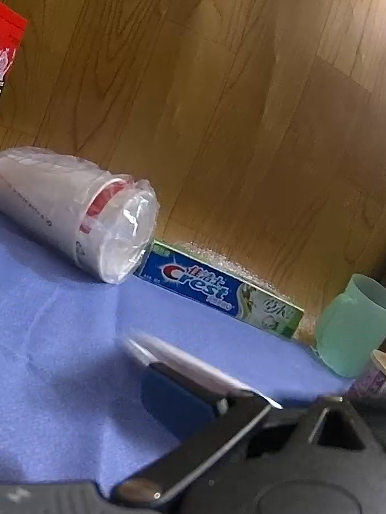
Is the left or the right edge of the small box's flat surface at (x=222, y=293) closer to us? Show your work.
Normal (right, down, forward): (0.28, 0.17, -0.94)
Result: left
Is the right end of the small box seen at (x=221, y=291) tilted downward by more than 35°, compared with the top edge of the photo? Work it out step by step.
Ends: right (x=298, y=325); left (x=142, y=257)
Result: no
